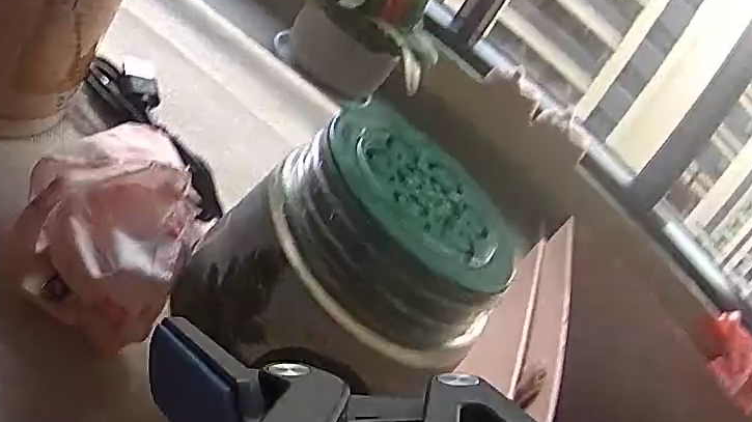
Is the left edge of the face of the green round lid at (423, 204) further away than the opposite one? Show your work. Normal (right, down, forward): [0.60, -0.66, -0.46]
Result: nope
